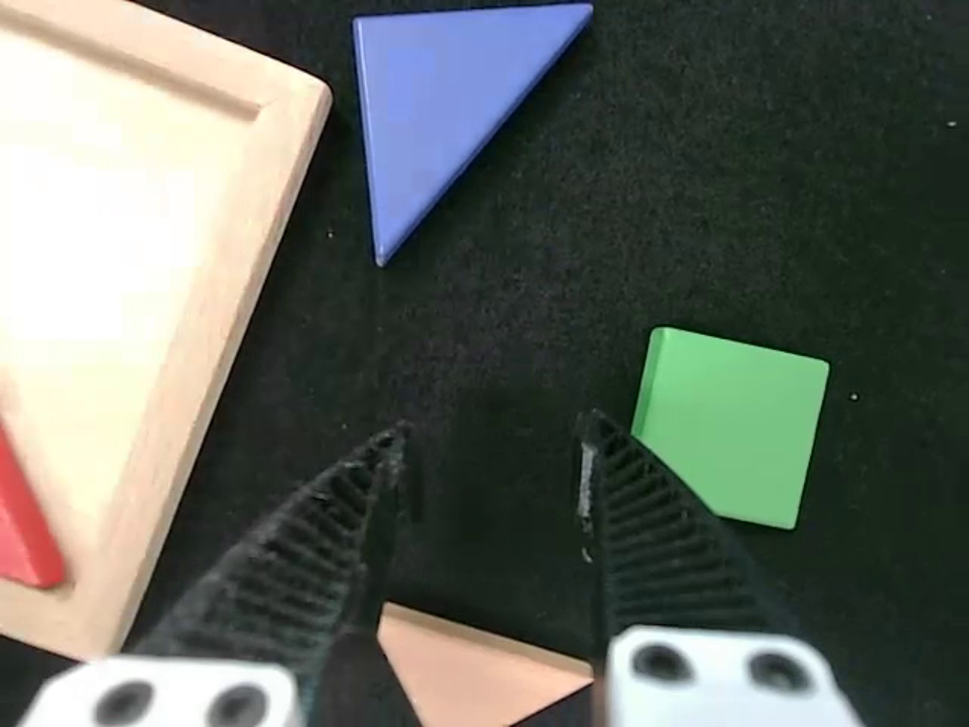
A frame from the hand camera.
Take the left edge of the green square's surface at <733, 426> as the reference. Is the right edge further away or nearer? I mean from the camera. further away
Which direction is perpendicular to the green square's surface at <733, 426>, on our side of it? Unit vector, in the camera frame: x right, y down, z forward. x=0.08, y=0.02, z=-1.00
